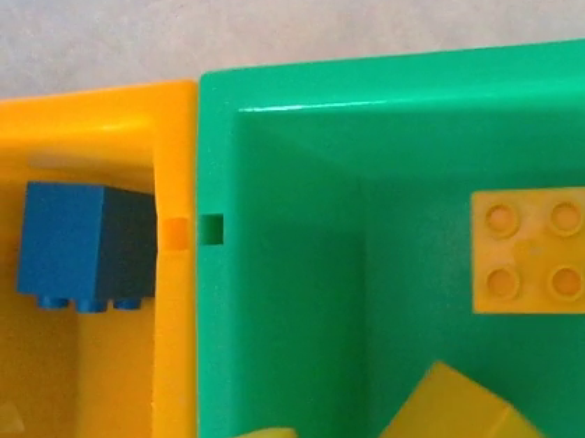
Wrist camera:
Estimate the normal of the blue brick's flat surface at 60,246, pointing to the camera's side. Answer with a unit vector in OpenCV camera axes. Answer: x=-0.42, y=-0.07, z=-0.90
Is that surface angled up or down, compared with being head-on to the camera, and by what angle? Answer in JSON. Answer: {"direction": "up", "degrees": 2}
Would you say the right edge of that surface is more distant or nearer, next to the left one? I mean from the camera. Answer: nearer
